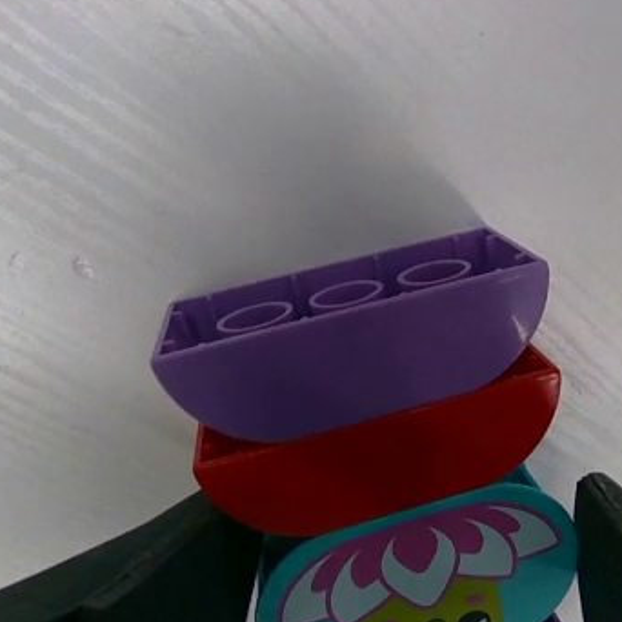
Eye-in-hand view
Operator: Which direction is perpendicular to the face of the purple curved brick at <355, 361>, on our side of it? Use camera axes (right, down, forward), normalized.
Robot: x=0.08, y=0.31, z=-0.95
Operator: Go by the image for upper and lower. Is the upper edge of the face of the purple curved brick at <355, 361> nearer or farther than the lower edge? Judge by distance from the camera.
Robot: nearer
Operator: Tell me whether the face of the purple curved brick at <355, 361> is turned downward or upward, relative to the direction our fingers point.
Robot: up
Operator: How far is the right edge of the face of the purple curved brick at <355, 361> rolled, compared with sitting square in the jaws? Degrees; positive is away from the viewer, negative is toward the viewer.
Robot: 14
